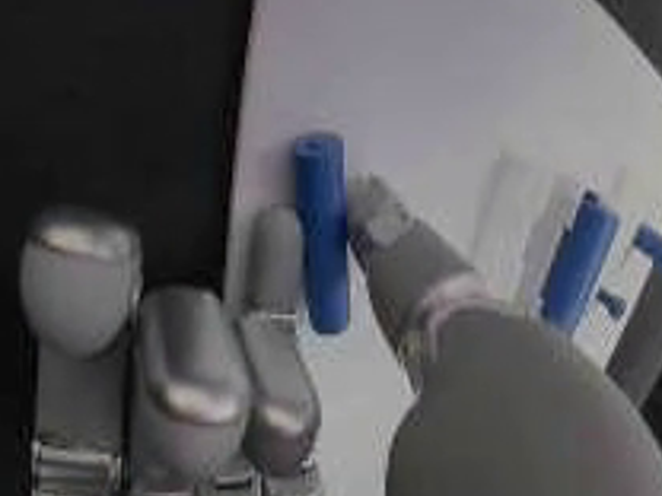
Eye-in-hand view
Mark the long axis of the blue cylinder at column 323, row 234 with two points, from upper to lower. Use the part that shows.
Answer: column 316, row 134 and column 330, row 333
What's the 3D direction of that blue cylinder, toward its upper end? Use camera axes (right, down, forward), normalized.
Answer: x=-0.08, y=-0.94, z=-0.34
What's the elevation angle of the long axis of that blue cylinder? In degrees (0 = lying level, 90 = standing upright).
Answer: 11°
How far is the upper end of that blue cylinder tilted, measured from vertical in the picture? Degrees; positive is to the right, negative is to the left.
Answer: -4
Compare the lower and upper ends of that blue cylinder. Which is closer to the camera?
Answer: the upper end
